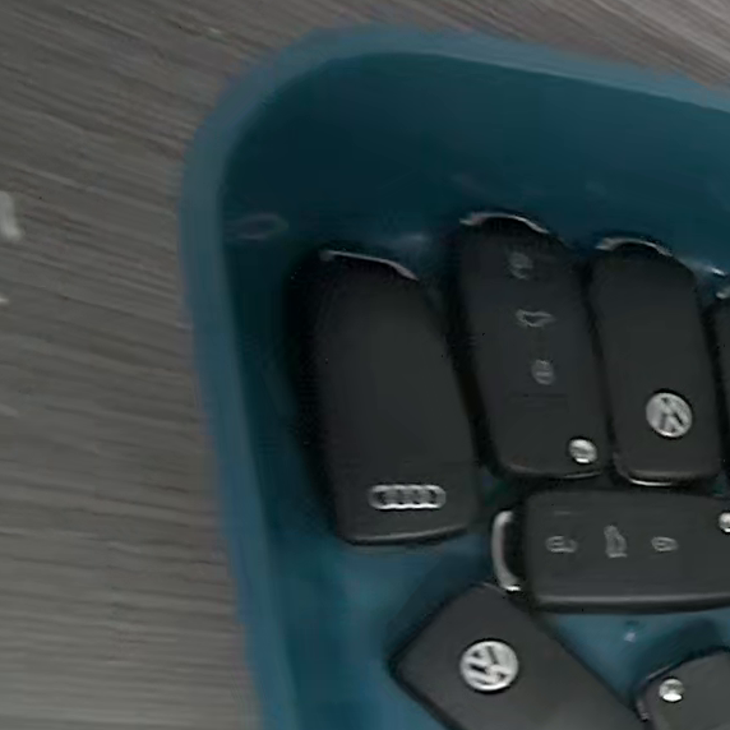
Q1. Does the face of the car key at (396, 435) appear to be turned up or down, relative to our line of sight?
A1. Up

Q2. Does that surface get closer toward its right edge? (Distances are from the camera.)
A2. No

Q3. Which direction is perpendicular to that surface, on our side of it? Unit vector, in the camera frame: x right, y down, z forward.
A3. [0.14, -0.28, -0.95]

